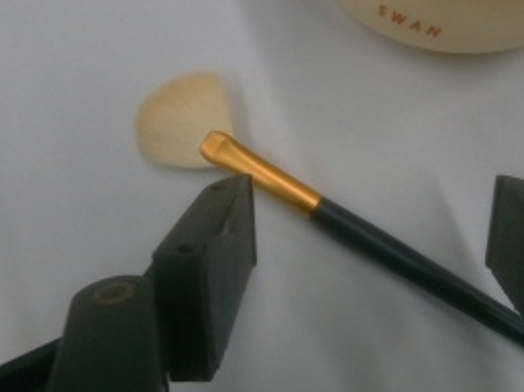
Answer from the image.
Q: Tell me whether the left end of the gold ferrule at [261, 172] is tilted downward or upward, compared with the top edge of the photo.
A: upward
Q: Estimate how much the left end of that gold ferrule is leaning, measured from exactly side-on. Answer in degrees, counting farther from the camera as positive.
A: 12
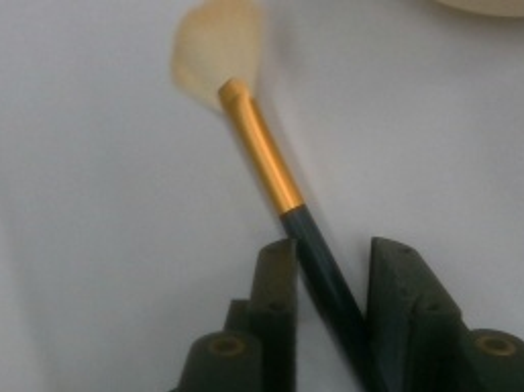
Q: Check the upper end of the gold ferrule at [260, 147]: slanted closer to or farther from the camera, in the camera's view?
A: farther from the camera
